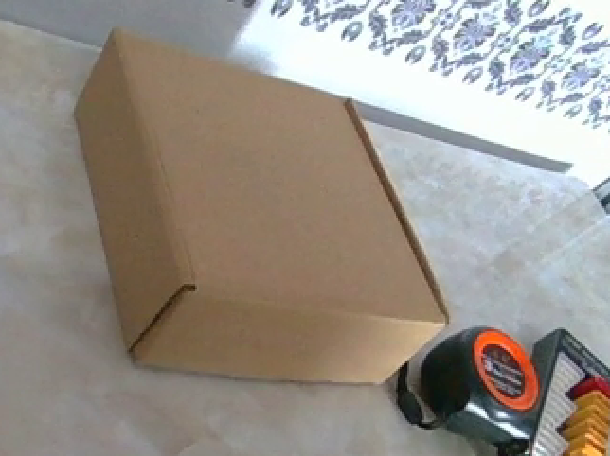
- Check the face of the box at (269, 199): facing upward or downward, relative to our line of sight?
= up
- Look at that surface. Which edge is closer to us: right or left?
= left
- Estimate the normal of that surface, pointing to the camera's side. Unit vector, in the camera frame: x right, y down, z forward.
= x=0.59, y=-0.61, z=-0.53
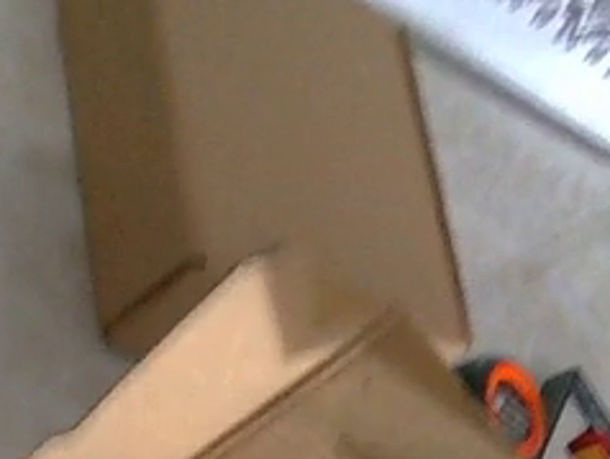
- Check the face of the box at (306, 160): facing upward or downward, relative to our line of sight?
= up
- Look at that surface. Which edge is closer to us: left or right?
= left
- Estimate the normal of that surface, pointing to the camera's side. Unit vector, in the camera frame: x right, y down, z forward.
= x=0.71, y=-0.46, z=-0.53
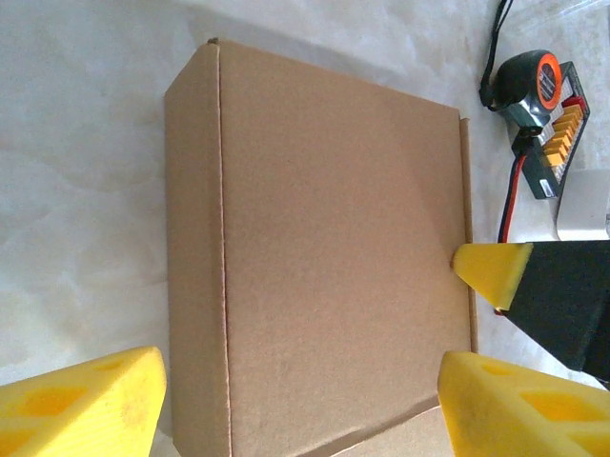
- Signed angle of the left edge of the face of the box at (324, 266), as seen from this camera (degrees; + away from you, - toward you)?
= -40
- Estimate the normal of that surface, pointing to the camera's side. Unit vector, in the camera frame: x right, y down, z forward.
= x=0.60, y=-0.04, z=-0.80
